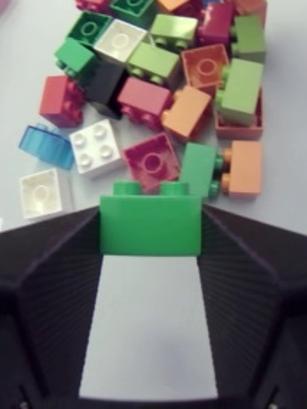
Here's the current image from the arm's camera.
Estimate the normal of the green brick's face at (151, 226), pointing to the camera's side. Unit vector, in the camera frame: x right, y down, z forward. x=-0.01, y=0.07, z=-1.00
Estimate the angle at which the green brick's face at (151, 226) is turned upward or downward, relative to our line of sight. Down by 8 degrees
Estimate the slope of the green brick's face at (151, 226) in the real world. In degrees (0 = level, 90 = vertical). 15 degrees
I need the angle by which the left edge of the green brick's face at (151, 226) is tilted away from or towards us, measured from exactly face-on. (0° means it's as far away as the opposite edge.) Away by 1 degree
